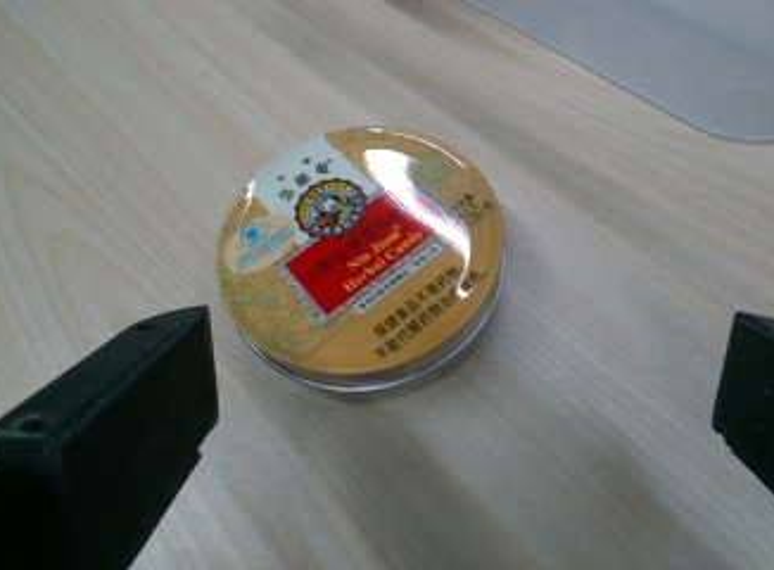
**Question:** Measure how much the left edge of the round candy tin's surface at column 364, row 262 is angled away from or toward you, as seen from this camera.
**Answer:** Away by 11°

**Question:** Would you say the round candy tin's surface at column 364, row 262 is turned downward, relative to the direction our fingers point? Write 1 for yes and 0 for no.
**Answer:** 0

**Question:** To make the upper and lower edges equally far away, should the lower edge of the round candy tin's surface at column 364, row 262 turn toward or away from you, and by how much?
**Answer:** Turn it away from me by 30°

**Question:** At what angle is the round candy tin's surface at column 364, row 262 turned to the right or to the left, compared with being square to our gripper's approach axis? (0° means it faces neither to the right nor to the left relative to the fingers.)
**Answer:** Left by 7°

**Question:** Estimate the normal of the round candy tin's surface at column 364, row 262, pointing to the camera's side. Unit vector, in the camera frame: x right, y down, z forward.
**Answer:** x=-0.13, y=-0.45, z=-0.88

